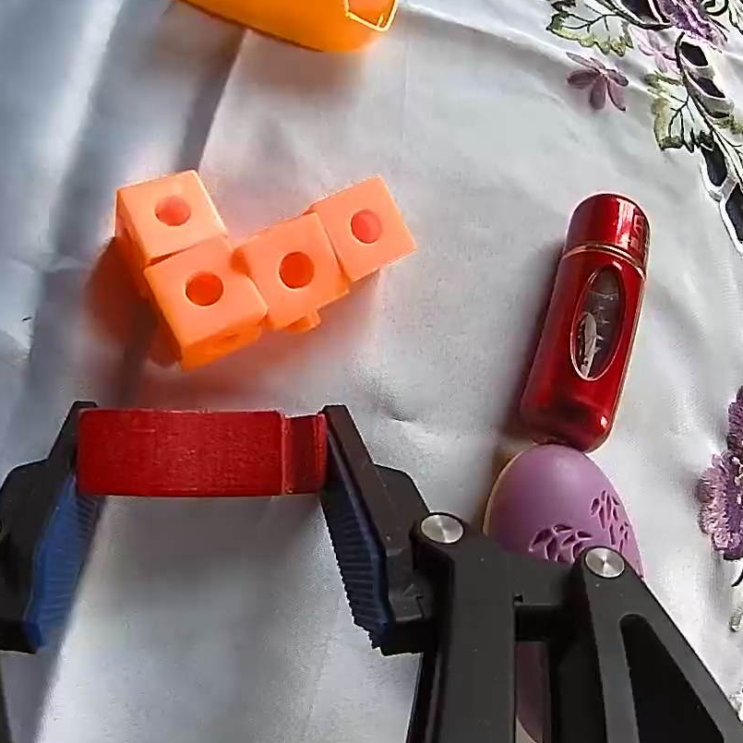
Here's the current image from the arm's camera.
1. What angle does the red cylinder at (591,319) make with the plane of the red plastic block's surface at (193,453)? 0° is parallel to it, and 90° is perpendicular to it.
6 degrees
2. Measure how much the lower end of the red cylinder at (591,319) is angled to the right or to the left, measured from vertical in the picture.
15 degrees left
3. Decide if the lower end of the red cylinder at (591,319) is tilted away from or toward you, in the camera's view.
Toward
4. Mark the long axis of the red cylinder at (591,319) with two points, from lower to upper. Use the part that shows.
(553,440) and (617,195)
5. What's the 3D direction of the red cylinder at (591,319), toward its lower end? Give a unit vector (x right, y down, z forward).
(-0.43, 0.84, -0.32)
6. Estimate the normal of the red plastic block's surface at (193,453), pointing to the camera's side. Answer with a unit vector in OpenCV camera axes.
(0.24, -0.12, -0.96)
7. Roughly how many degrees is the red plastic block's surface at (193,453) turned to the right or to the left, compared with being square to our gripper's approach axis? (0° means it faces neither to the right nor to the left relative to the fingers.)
3 degrees left
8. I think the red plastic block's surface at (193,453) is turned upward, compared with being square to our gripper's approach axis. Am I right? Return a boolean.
True
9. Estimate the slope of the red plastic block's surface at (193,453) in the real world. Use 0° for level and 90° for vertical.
6 degrees
